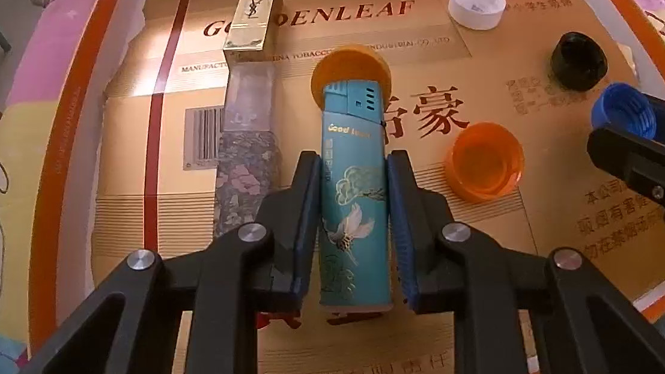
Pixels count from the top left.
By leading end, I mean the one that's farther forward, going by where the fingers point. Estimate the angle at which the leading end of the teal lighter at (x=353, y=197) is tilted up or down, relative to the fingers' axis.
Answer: 40° up
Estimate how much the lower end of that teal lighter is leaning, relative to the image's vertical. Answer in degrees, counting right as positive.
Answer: 0
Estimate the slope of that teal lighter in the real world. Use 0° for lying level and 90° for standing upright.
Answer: 5°
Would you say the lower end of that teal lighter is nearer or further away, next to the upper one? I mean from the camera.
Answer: Nearer
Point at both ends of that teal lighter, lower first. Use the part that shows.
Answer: (x=354, y=312) and (x=353, y=80)
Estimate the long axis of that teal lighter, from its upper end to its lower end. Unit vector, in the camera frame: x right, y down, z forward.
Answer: [-0.02, 0.96, -0.28]
